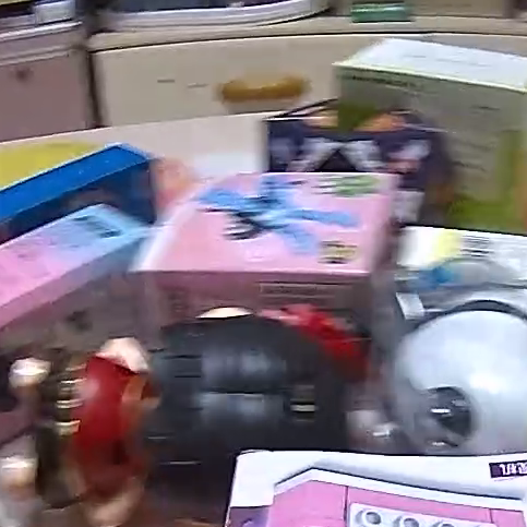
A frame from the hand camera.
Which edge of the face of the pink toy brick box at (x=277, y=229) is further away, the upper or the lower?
the upper edge
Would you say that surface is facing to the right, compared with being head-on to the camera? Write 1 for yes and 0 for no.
0
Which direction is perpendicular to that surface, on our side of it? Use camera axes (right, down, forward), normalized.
x=-0.10, y=-0.87, z=-0.48
